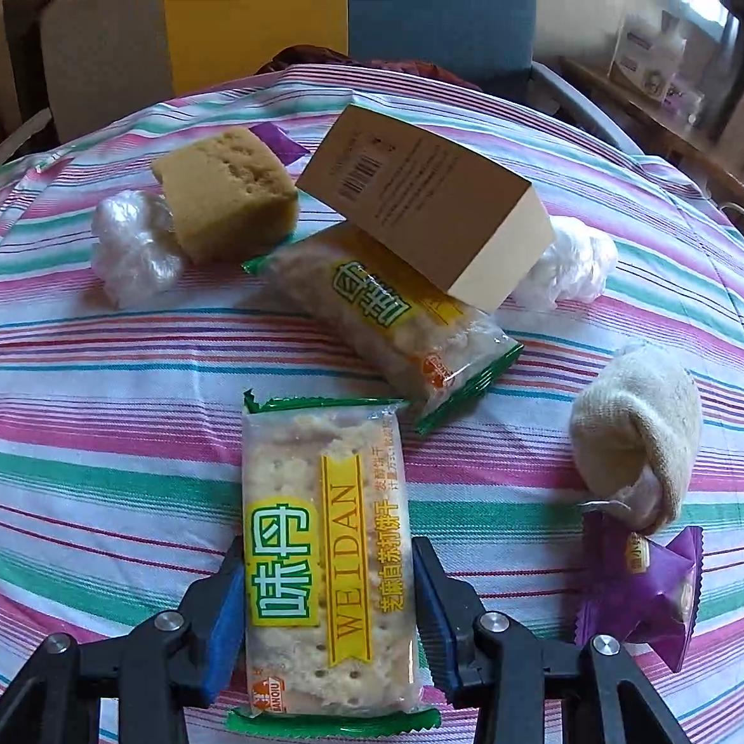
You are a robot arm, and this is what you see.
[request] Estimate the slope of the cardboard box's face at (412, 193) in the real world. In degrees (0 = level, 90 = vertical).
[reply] 48°.
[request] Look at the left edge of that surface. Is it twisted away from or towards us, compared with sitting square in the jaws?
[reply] Away from us.
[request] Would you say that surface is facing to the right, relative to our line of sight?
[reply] No.
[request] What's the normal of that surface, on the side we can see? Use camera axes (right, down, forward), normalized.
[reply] x=-0.56, y=0.00, z=-0.83
